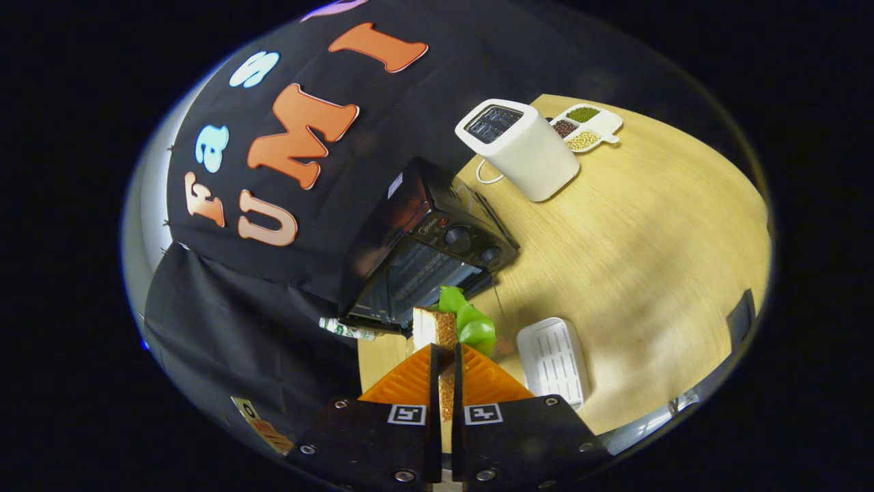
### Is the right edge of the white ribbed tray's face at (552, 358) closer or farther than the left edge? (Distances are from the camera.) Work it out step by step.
Normal (right, down, forward): (-0.67, -0.36, -0.65)
Result: closer

